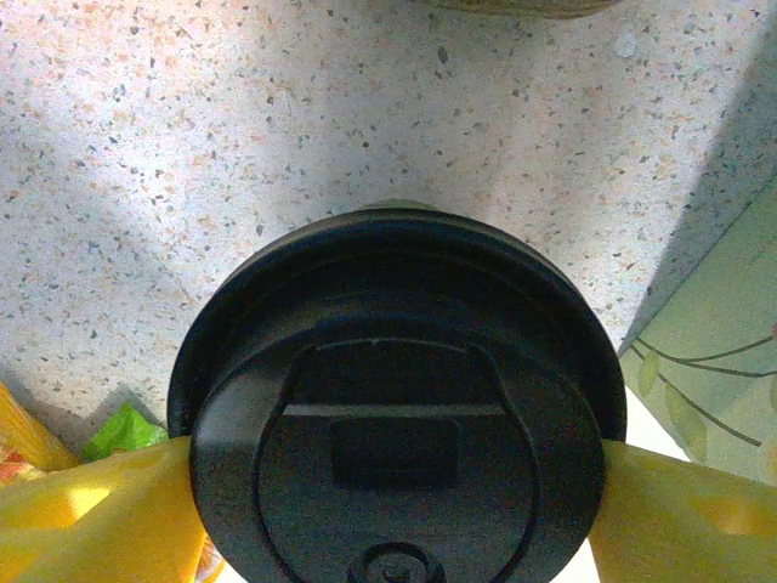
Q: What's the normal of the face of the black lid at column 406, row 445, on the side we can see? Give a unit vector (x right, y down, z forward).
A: (-0.02, 0.28, -0.96)
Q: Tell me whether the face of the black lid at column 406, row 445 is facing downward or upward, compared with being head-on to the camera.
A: Down.
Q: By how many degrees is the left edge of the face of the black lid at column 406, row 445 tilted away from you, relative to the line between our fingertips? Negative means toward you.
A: 0
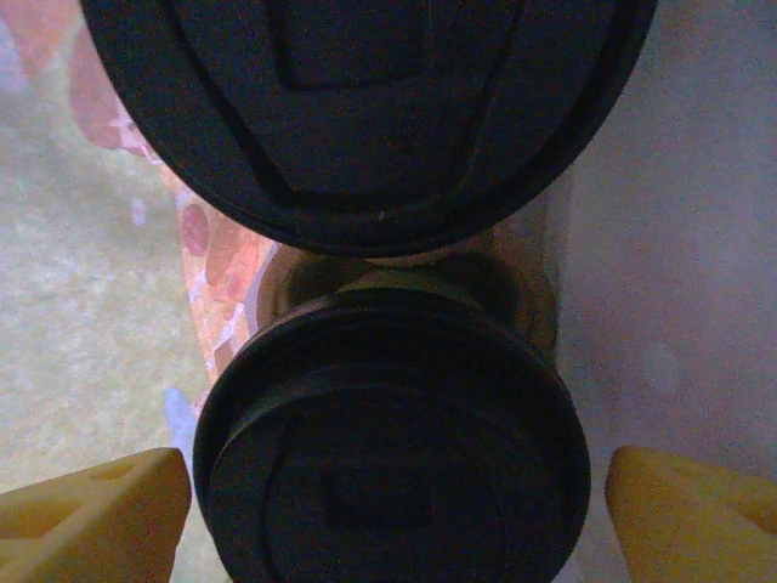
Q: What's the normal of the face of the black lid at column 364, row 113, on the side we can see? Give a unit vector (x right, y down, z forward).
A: (-0.07, 0.40, -0.91)
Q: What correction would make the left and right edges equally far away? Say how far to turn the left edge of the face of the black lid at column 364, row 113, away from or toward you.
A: Turn it 6 degrees toward me.
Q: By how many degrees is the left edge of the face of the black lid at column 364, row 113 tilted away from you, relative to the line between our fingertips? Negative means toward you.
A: 3
